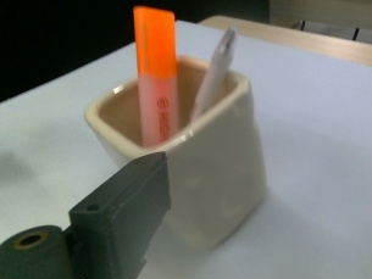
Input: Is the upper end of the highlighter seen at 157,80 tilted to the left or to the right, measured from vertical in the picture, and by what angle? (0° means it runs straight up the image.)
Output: To the left by 3 degrees.
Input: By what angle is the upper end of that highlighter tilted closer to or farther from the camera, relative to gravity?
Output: Farther from the camera by 26 degrees.
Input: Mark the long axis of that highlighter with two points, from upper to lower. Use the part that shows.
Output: 153,7 and 161,145
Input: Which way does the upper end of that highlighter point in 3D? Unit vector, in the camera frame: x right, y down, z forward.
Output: x=-0.03, y=-0.98, z=-0.21
